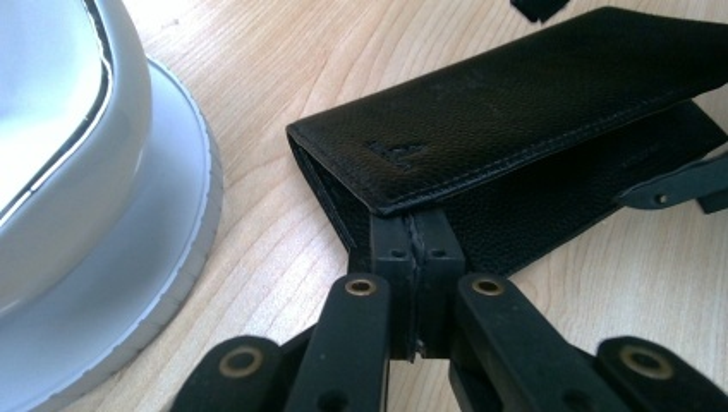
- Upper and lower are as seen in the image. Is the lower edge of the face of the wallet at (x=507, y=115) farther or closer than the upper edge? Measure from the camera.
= Closer.
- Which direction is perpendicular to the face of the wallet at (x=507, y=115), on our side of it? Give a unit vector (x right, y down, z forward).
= (-0.15, -0.72, -0.67)
